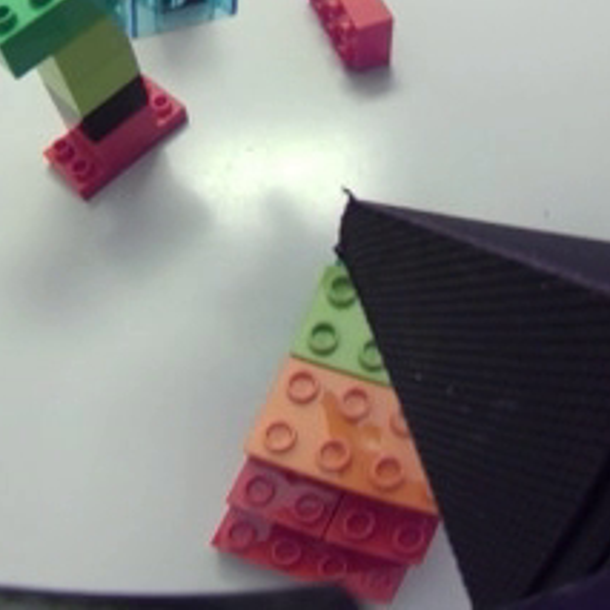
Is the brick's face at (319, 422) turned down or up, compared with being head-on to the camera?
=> up
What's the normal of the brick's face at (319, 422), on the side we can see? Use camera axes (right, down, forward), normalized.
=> x=-0.01, y=-0.34, z=-0.94
